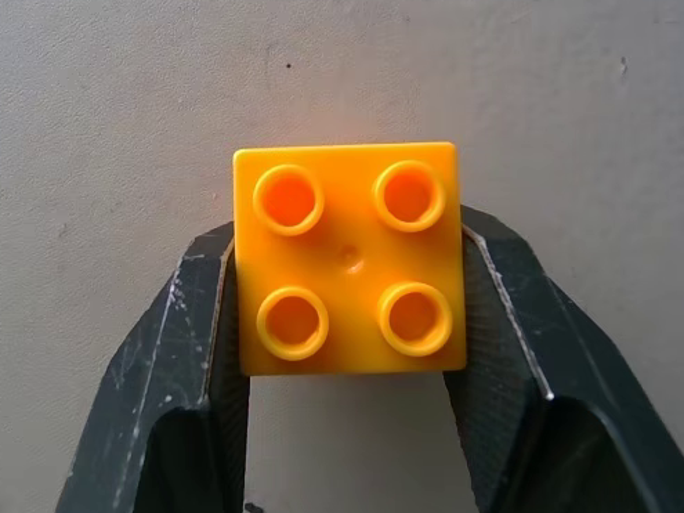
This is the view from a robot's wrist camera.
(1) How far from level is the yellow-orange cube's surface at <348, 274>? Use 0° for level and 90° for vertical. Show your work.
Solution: Normal (right, down, forward): (0.06, 0.09, -0.99)
Up: (0.04, 0.06, -1.00)
Result: 2°
